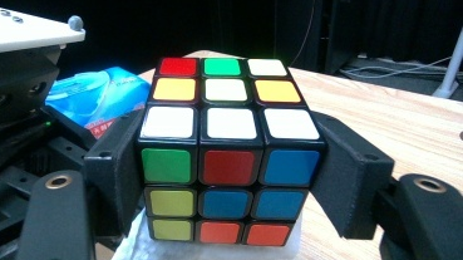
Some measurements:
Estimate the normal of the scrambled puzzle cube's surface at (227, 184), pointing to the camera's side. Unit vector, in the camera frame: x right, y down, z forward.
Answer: (0.09, 0.63, -0.77)
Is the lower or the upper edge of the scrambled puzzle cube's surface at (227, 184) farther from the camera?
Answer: Lower.
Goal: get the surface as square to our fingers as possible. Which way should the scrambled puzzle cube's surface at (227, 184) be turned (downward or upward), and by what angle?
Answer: Turn it 19° up.
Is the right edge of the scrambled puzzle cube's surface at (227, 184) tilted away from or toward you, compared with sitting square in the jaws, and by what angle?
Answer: 1° toward.
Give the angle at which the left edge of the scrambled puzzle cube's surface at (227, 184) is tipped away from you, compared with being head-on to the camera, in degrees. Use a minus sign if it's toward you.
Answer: -6
